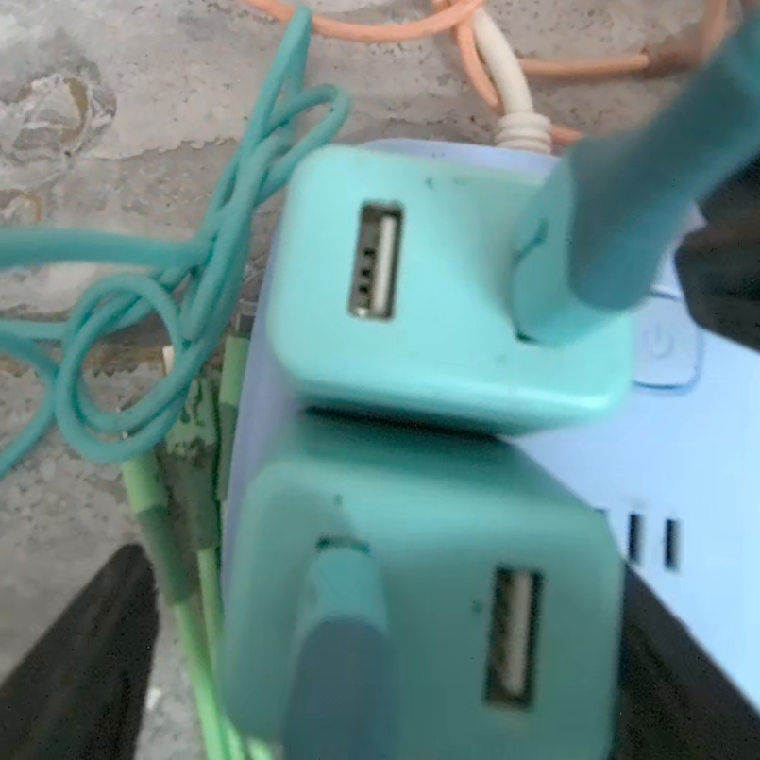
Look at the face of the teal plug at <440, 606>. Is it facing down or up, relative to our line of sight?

down

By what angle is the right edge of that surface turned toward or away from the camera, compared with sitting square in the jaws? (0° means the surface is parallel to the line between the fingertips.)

0°

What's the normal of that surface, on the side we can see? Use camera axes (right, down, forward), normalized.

[0.04, 0.10, -0.99]

